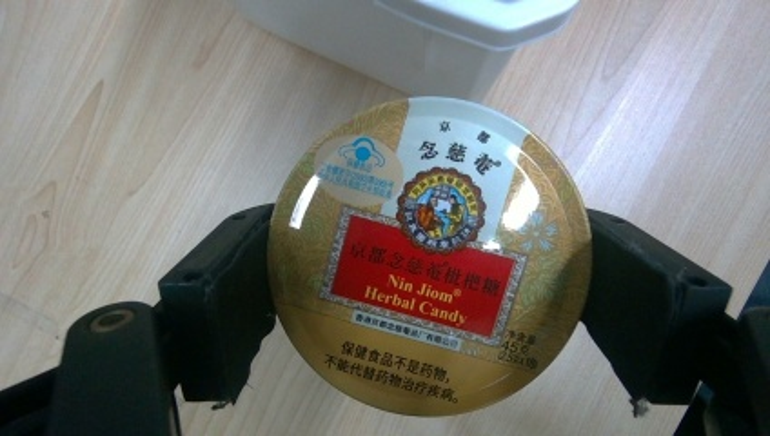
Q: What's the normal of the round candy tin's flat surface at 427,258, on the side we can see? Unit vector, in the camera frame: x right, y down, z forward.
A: x=-0.03, y=0.09, z=-1.00
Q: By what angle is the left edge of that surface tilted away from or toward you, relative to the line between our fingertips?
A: away by 2°
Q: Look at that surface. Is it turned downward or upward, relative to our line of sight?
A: down
